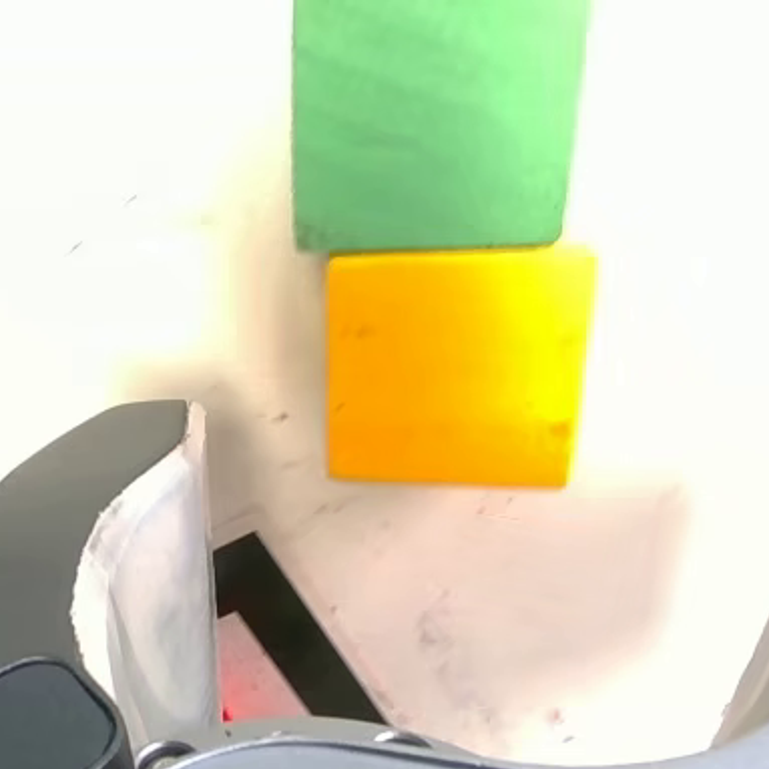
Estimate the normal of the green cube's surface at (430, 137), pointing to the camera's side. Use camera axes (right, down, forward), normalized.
(-0.06, 0.29, -0.95)
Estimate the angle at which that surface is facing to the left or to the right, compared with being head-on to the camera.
to the left by 1°
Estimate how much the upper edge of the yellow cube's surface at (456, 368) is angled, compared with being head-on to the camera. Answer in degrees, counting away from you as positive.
-16
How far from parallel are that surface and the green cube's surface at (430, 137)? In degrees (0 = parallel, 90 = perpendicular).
0°
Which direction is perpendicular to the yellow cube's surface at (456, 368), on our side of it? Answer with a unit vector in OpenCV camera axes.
(-0.05, 0.29, -0.96)
